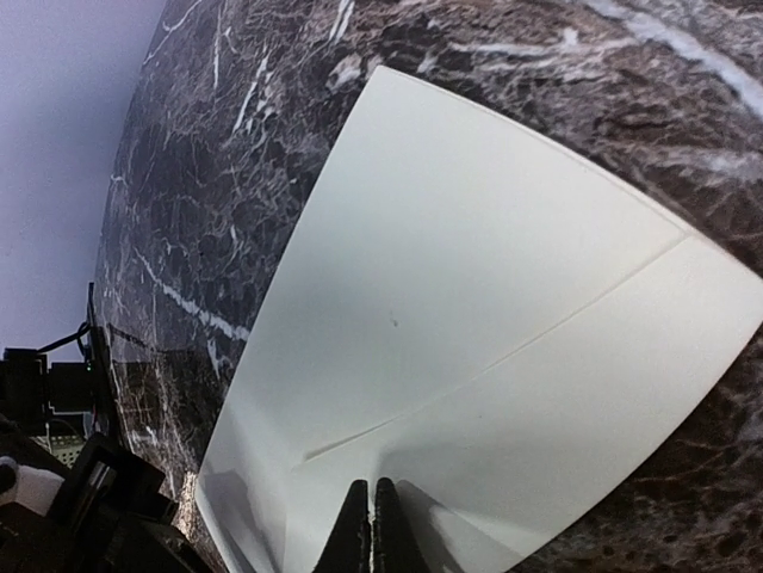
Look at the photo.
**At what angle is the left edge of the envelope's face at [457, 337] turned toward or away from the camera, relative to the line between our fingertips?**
44° away from the camera

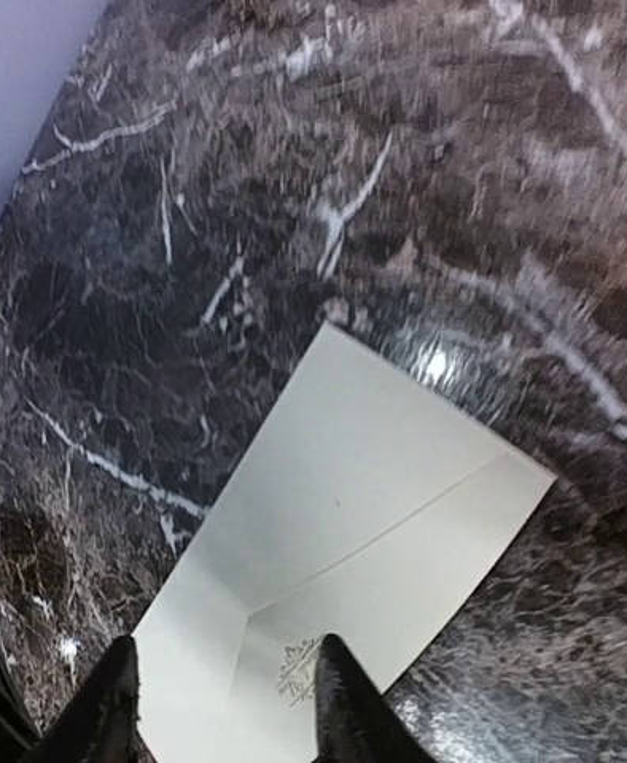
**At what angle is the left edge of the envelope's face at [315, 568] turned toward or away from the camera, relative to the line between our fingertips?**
43° away from the camera

